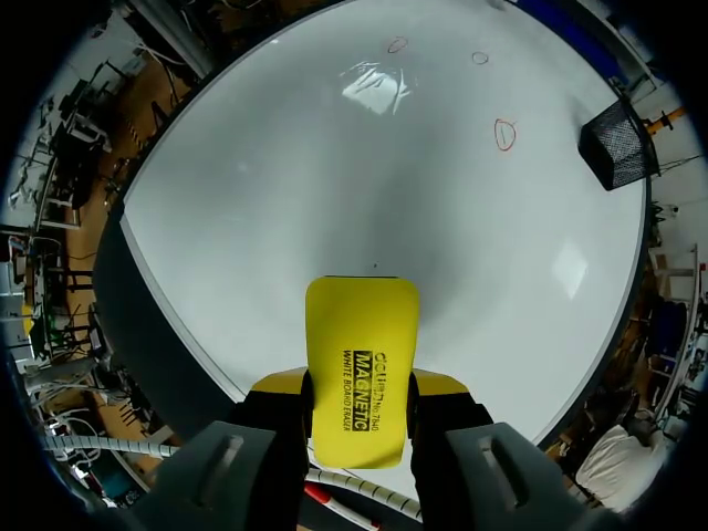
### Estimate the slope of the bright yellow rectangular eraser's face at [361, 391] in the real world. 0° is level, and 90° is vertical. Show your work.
Normal (right, down, forward): (-0.01, -0.05, -1.00)
Up: (-0.07, -0.03, -1.00)
Result: 4 deg

